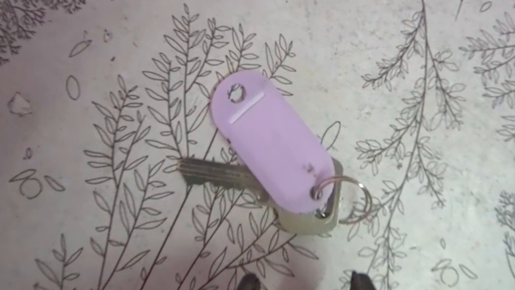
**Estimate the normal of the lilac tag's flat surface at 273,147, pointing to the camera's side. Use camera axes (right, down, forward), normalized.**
[-0.04, -0.08, -1.00]

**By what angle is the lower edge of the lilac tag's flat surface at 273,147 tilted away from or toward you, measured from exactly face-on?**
toward by 4 degrees

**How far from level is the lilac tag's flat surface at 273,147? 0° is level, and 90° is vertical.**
3 degrees

